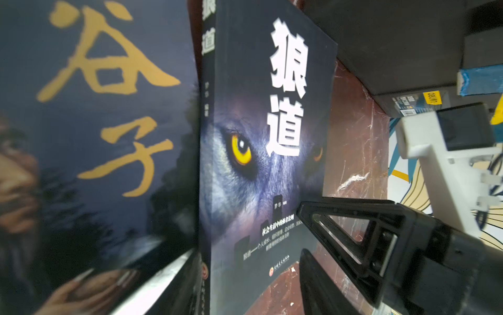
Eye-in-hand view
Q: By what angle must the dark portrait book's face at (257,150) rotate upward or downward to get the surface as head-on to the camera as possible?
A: Turn it up by 6 degrees.
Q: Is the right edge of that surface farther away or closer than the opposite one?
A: Farther away.
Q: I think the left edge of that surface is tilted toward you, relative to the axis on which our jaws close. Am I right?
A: Yes.
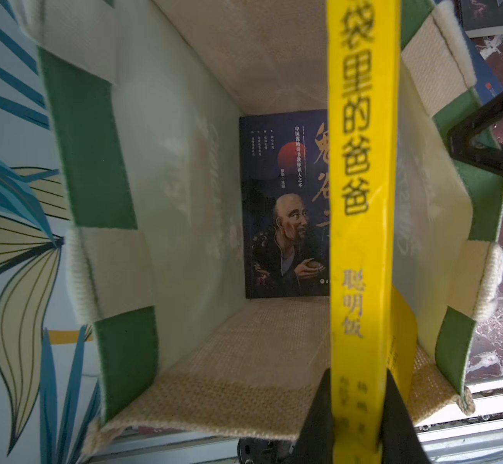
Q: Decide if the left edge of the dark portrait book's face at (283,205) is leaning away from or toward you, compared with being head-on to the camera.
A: Away.
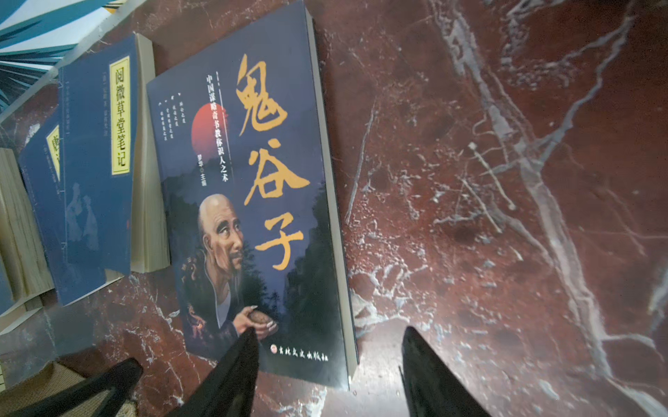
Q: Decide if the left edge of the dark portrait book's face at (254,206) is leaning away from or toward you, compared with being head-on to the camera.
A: Away.
